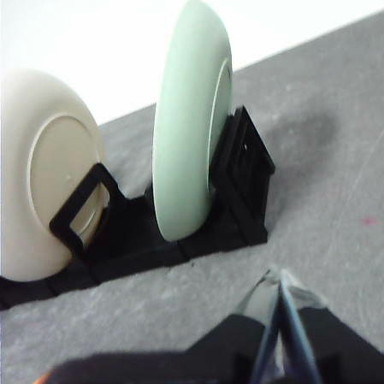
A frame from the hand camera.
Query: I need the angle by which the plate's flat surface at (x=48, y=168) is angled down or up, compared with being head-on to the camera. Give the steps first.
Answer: Normal (right, down, forward): [0.96, 0.04, -0.26]
Result: 2° down.
